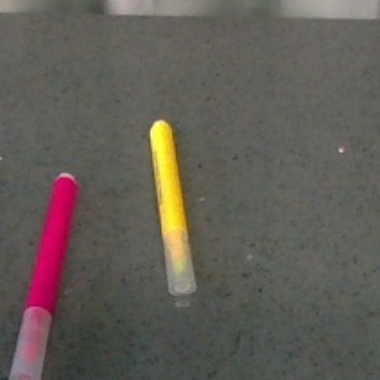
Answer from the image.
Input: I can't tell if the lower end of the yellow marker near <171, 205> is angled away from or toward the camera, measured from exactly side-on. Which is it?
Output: toward
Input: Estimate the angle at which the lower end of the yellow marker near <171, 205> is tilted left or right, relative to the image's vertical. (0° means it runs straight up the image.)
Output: 8 degrees right
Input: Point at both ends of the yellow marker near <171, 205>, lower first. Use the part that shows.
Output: <183, 295> and <159, 120>
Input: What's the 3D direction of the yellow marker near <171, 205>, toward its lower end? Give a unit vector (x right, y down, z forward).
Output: [0.13, 0.78, -0.62]
